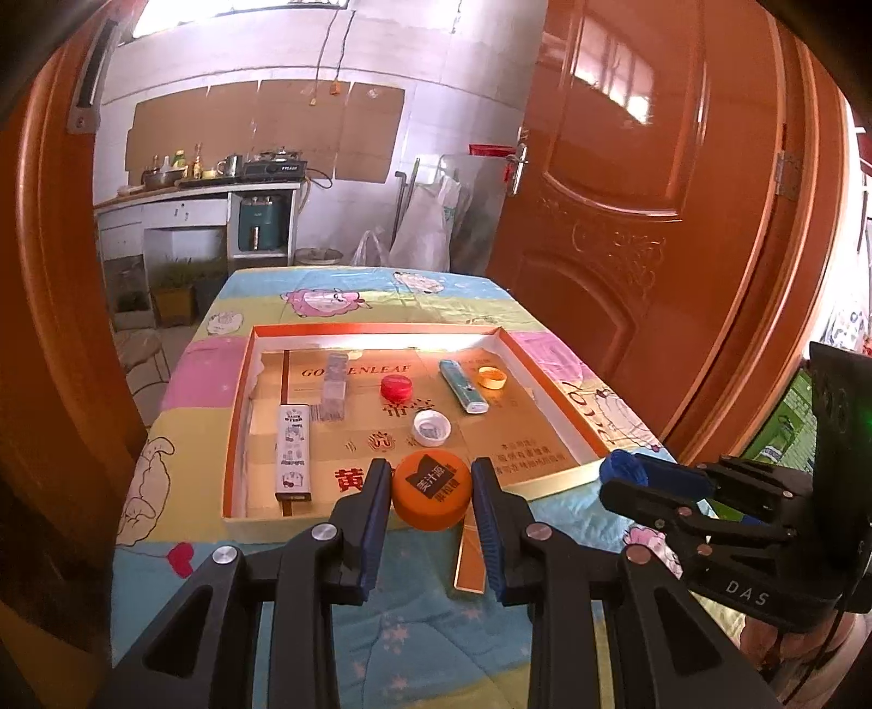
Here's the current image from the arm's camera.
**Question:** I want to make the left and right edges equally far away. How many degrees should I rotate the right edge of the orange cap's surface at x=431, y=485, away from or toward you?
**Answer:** turn it 1° toward me

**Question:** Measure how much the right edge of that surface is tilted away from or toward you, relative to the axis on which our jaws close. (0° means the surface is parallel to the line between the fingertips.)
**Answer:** 0°

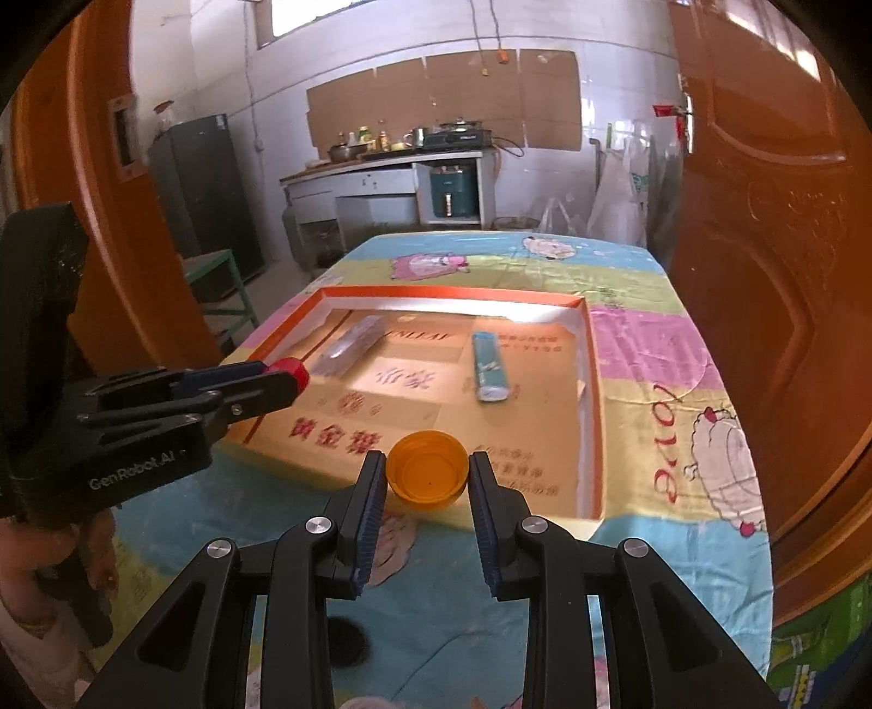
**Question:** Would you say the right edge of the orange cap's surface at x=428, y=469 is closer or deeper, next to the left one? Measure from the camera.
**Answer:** closer

